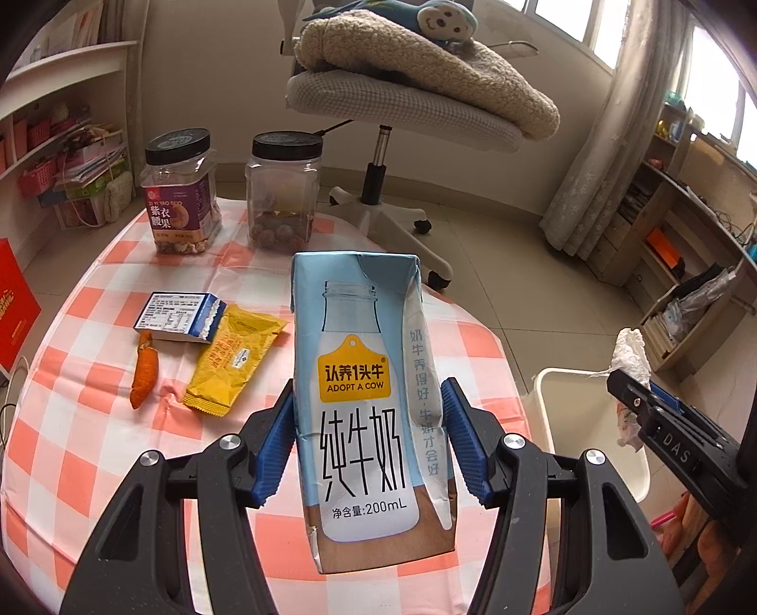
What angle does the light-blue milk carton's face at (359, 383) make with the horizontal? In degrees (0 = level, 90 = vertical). 20°
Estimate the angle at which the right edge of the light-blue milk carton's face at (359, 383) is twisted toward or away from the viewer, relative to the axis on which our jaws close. away by 13°
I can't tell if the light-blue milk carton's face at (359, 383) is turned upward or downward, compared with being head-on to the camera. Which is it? up
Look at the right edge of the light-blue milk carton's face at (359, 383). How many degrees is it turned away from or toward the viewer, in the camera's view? away by 12°
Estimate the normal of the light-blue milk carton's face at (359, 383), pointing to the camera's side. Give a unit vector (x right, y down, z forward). (0.26, -0.39, -0.88)
